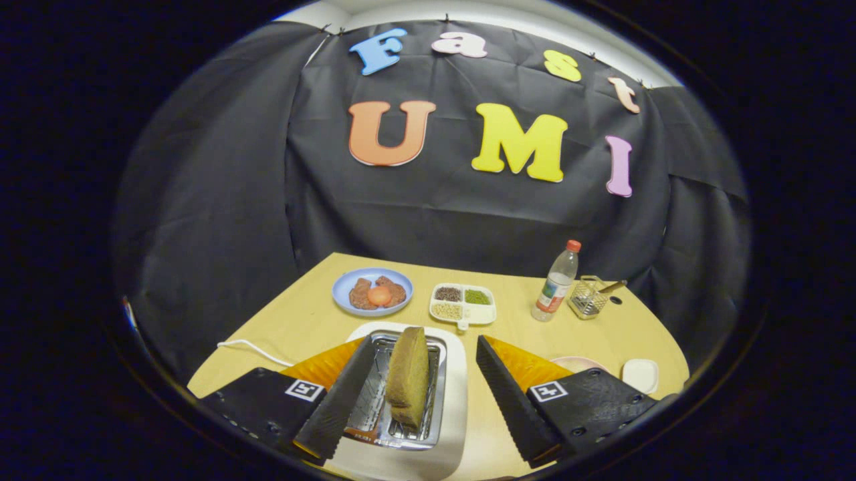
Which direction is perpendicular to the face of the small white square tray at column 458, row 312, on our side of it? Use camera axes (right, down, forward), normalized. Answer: (0.13, -0.93, -0.35)
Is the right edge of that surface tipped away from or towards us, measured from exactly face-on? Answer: away
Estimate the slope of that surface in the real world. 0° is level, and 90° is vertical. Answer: 2°
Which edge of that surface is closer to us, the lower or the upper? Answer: lower
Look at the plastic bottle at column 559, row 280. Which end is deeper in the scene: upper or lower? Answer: lower
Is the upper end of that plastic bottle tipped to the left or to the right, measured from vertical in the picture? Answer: right
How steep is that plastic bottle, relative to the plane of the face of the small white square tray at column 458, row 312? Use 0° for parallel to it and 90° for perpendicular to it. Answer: 85°
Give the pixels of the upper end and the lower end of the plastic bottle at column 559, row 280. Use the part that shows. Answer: column 575, row 240 and column 537, row 319
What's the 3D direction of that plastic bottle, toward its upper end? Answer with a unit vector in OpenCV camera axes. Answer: (0.18, -0.94, -0.28)
